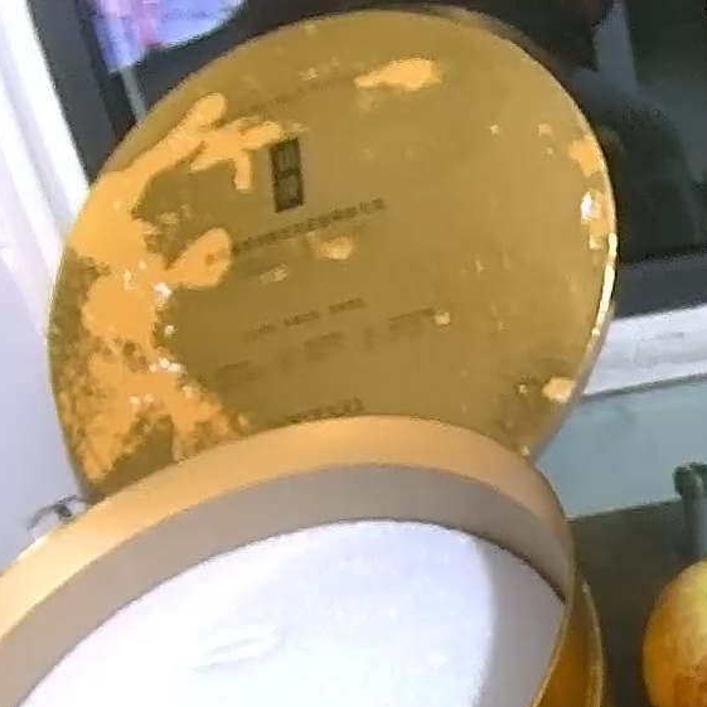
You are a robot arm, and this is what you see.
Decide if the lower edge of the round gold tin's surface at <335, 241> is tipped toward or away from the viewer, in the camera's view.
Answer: toward
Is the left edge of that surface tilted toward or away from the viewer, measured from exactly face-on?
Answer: away
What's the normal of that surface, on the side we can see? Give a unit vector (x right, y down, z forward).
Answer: (-0.29, -0.20, -0.93)
